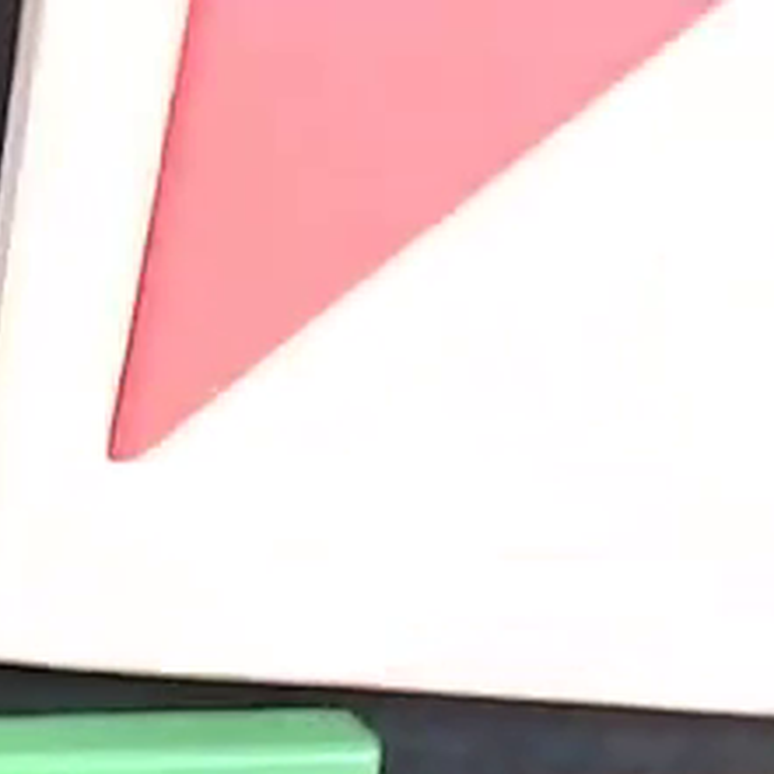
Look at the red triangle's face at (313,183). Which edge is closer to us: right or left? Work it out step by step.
Normal (right, down, forward): [0.39, 0.25, -0.89]
Result: left
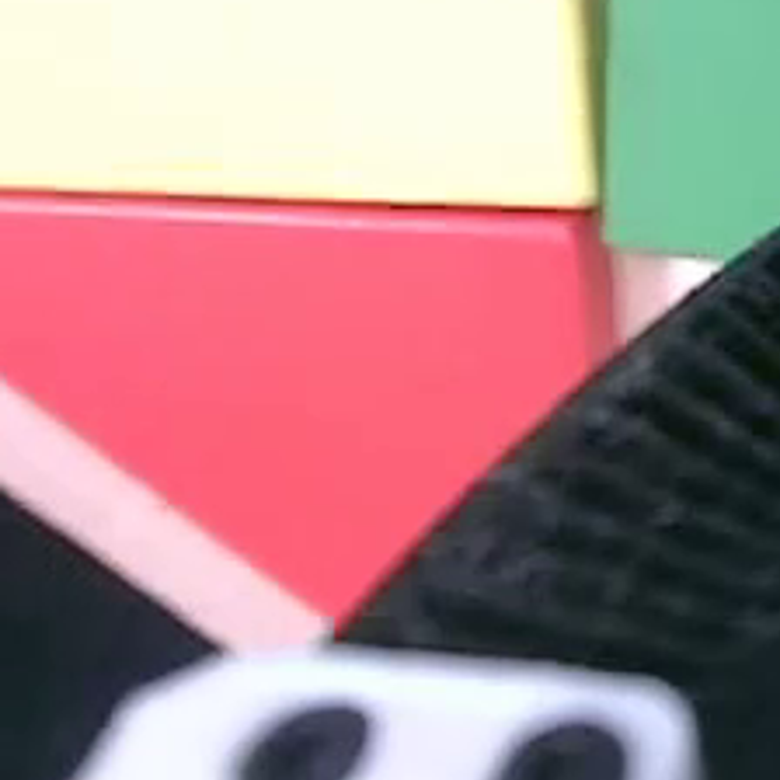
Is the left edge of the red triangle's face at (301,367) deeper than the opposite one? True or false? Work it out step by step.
Normal (right, down, forward): [-0.34, 0.57, -0.75]
Result: true
